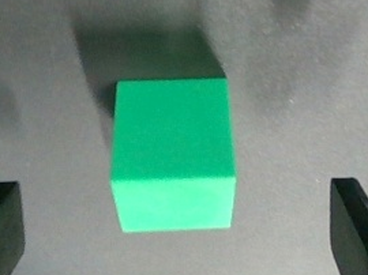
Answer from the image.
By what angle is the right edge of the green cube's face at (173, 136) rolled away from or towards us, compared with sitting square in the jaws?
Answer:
away by 1°
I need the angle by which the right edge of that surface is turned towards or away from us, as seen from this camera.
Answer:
towards by 3°
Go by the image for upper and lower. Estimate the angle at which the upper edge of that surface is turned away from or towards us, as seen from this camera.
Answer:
away by 28°
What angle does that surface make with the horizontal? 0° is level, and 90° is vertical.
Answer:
87°
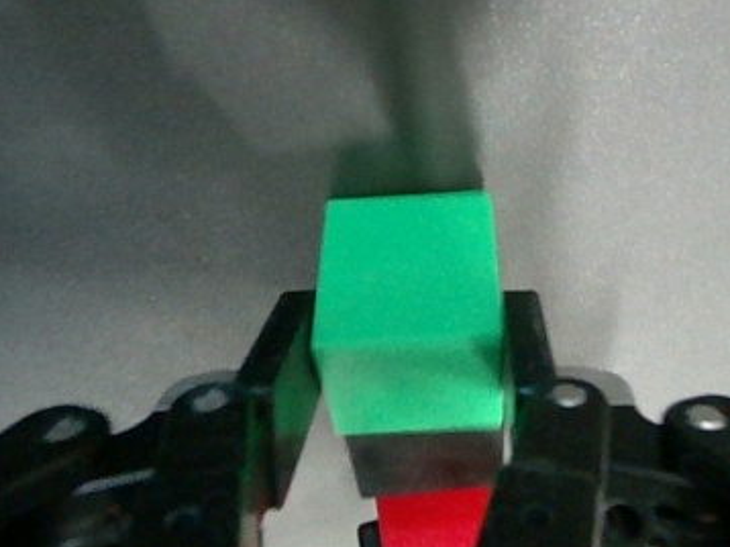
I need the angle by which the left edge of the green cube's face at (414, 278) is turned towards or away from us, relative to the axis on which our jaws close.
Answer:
towards by 1°
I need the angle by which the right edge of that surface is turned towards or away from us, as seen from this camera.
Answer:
towards by 3°
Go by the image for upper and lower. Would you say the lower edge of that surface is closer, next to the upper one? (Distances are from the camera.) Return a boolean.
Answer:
true
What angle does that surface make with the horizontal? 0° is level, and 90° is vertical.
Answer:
84°
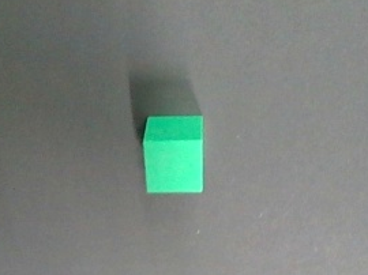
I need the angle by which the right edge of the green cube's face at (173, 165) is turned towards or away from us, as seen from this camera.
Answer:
towards by 6°
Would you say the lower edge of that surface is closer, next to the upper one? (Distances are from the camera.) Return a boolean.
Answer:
false
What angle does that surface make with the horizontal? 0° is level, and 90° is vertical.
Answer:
3°
